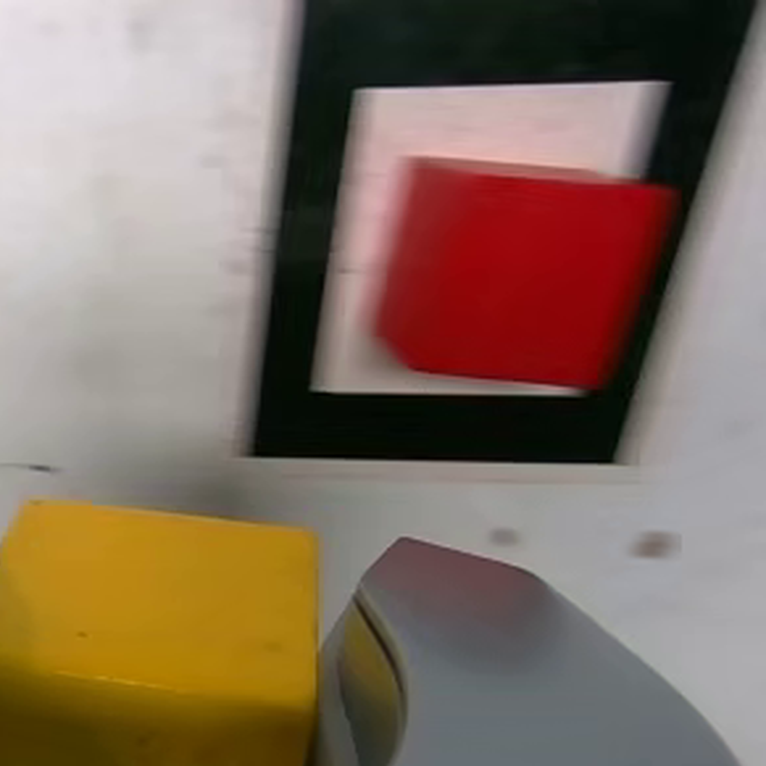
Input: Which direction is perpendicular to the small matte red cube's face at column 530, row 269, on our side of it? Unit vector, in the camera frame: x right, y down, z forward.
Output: x=0.13, y=0.32, z=-0.94
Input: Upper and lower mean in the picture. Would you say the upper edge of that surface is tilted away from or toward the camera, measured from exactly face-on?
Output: toward the camera
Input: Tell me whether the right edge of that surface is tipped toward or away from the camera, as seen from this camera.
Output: away from the camera
